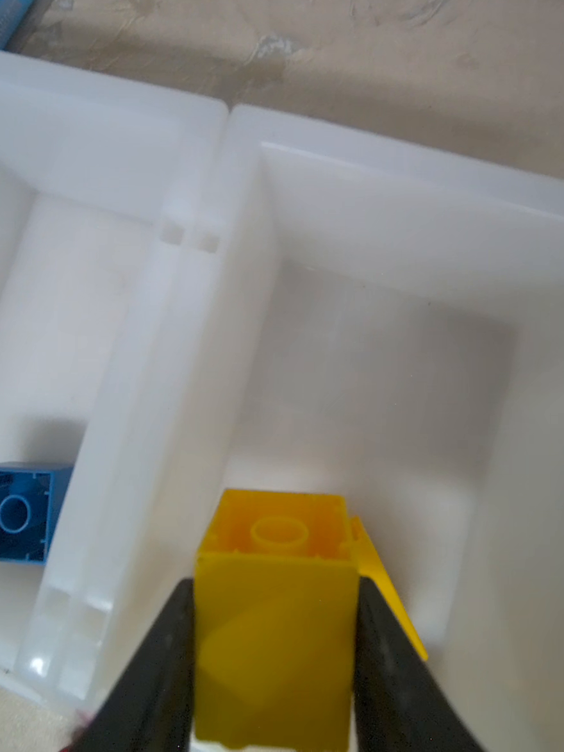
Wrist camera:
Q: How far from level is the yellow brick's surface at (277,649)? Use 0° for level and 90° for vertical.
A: 10 degrees
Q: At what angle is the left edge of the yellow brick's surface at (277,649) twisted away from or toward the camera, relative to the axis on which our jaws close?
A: 4 degrees away
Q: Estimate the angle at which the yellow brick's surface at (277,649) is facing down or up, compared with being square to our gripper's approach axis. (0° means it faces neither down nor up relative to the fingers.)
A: 25 degrees up
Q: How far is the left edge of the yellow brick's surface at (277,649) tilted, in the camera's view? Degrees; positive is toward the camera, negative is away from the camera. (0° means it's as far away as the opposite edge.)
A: -4
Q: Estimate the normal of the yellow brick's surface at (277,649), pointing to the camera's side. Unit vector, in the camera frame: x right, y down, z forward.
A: [-0.05, 0.06, -1.00]
